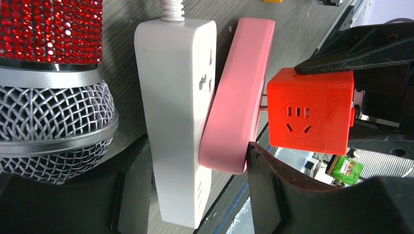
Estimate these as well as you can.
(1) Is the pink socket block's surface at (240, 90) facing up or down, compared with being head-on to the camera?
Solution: Up.
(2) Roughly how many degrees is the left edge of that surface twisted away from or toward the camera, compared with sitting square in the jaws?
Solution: 6 deg away.
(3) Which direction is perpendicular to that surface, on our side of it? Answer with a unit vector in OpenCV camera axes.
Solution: (-0.10, -0.44, -0.89)
